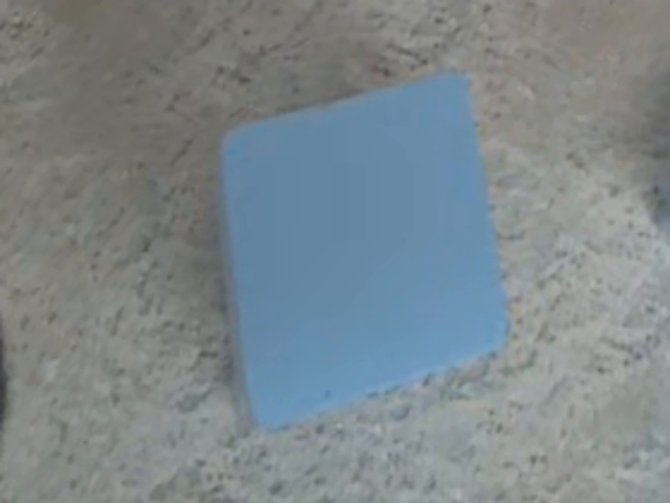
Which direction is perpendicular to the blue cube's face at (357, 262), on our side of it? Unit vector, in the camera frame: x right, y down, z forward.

(0.05, -0.04, -1.00)

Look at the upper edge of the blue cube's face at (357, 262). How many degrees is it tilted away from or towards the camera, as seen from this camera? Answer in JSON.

{"direction": "away", "degrees": 2}

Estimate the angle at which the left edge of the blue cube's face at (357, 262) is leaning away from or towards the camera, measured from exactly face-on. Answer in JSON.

{"direction": "towards", "degrees": 4}

